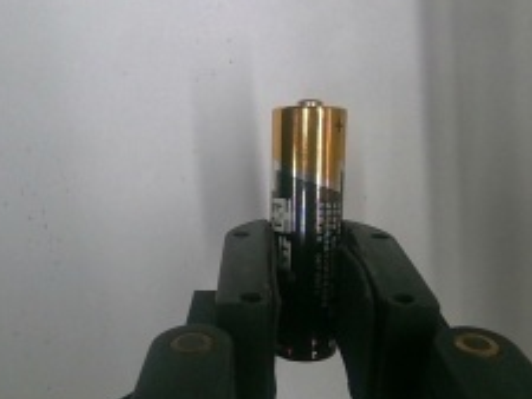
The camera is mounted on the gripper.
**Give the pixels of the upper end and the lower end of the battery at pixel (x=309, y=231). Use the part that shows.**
(x=312, y=100) and (x=306, y=360)

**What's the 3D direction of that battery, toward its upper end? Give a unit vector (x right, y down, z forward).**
x=0.00, y=-0.99, z=-0.14

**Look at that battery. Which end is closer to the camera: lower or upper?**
Upper

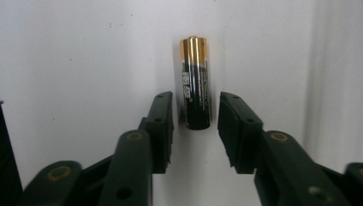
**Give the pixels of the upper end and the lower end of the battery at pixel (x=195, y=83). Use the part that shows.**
(x=191, y=36) and (x=198, y=129)

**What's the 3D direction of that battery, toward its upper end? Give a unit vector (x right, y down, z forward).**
x=-0.08, y=-0.99, z=-0.14

